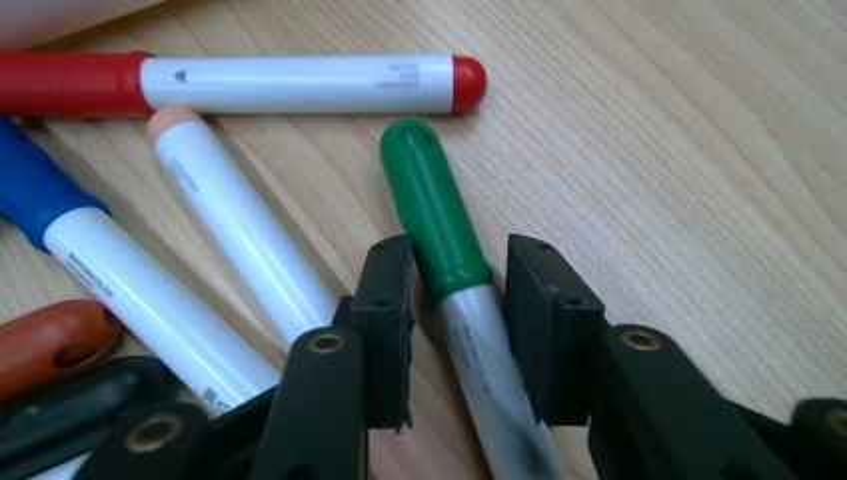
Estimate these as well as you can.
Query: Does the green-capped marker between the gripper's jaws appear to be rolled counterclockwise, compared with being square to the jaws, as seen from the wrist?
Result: yep
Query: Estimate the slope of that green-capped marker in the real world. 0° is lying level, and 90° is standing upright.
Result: 1°
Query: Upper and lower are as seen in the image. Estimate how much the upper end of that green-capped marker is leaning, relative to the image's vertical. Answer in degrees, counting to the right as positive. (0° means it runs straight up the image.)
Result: -21
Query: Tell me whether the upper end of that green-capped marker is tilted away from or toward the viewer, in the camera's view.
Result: away
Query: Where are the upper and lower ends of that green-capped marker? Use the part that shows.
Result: <397, 121> and <464, 293>
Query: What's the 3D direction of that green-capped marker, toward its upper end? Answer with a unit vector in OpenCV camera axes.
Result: x=-0.34, y=-0.91, z=0.25
